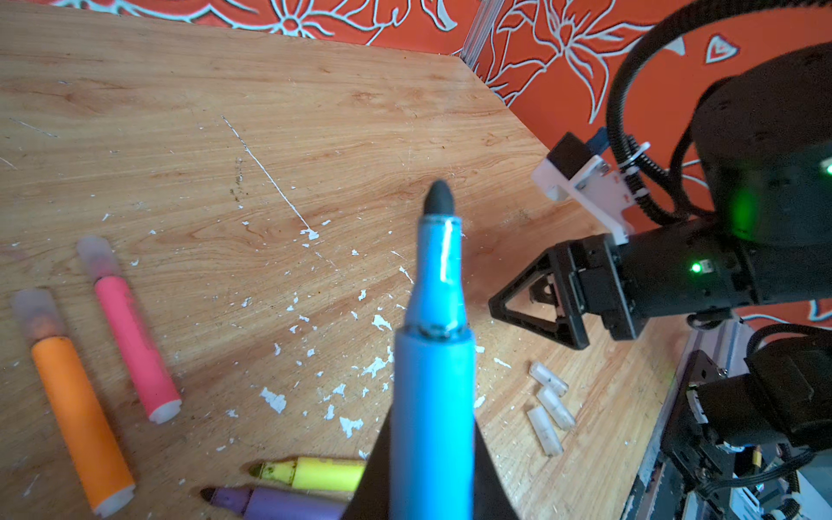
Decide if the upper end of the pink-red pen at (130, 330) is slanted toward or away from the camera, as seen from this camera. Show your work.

Ends: upper (87, 235); lower (170, 419)
Axis, lower to upper (right, down, forward): [-0.63, -0.74, 0.24]
Result: Away

